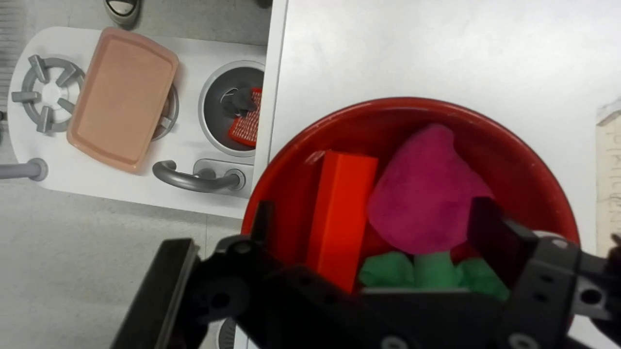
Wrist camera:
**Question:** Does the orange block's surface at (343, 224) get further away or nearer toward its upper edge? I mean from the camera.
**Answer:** Nearer

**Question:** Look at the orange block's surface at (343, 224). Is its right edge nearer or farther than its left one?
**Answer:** Farther

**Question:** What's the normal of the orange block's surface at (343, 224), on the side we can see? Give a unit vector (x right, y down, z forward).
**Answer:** [0.37, 0.18, -0.91]

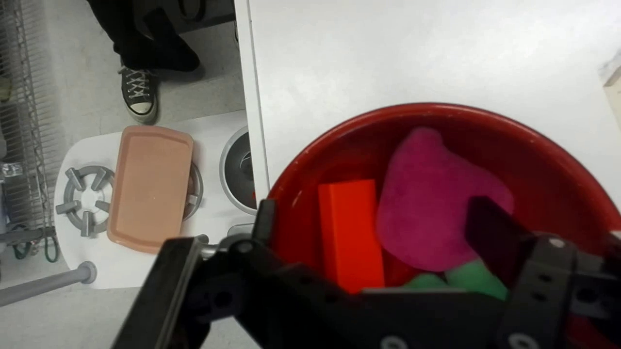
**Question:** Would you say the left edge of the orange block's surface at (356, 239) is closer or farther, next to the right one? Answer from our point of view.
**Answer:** Closer

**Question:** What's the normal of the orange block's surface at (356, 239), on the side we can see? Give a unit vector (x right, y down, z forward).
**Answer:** [0.28, -0.01, -0.96]

